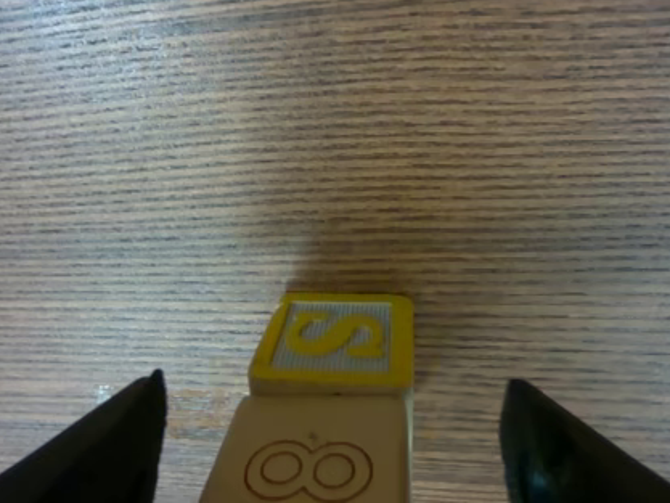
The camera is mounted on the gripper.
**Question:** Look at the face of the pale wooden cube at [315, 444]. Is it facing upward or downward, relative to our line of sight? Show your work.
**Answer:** Normal (right, down, forward): x=-0.08, y=-0.89, z=-0.45
Result: up

